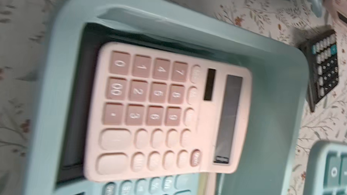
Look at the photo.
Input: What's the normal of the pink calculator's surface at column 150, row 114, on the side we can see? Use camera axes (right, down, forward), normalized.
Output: (0.26, 0.19, -0.95)
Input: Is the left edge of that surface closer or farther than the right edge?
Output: closer
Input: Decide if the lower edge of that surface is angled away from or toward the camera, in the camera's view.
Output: away
